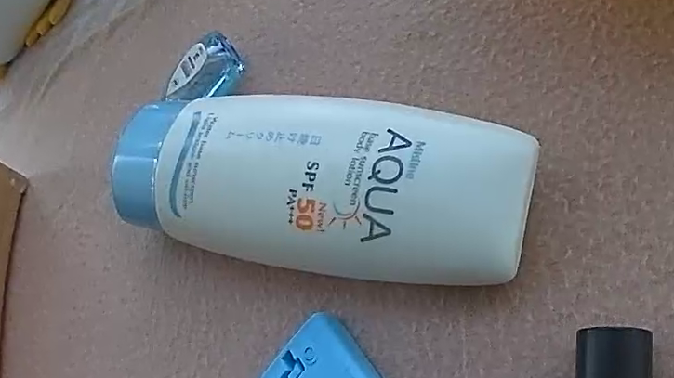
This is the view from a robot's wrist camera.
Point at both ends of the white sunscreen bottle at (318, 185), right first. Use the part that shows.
(530, 207) and (110, 172)
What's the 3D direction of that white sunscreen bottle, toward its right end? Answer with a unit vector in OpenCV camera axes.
x=0.86, y=0.09, z=-0.50
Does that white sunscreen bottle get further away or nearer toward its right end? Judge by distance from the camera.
Nearer.
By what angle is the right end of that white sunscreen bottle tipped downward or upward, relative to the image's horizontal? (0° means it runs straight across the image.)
5 degrees down.
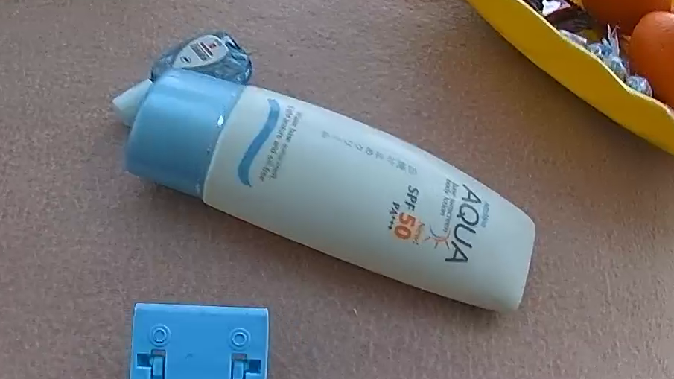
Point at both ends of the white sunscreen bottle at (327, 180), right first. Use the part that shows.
(530, 278) and (112, 104)
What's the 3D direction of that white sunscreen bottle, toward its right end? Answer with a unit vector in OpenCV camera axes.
x=0.92, y=0.38, z=0.07
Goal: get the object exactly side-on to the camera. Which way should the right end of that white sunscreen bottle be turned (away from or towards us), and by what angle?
Turn it 3 degrees towards us.
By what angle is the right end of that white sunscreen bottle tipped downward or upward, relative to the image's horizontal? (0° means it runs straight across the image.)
23 degrees down.
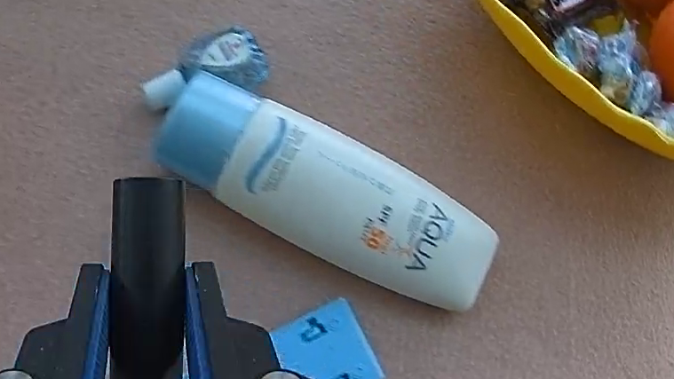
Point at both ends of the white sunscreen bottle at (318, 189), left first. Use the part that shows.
(148, 96) and (484, 285)
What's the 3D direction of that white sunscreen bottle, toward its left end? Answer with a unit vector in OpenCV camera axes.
x=-0.87, y=-0.48, z=-0.11
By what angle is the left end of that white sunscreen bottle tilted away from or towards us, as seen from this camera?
5 degrees towards.
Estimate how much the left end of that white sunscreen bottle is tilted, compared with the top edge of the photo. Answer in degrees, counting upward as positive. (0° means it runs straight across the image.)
29
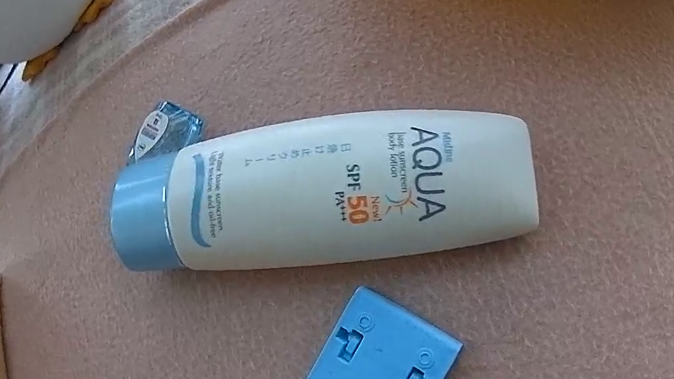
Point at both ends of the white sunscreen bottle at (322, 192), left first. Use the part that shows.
(110, 224) and (536, 180)
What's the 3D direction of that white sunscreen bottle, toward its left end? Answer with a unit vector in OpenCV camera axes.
x=-0.98, y=0.10, z=0.18
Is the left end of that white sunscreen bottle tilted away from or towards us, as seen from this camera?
Away.
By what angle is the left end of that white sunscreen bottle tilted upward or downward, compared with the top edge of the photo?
6 degrees down.
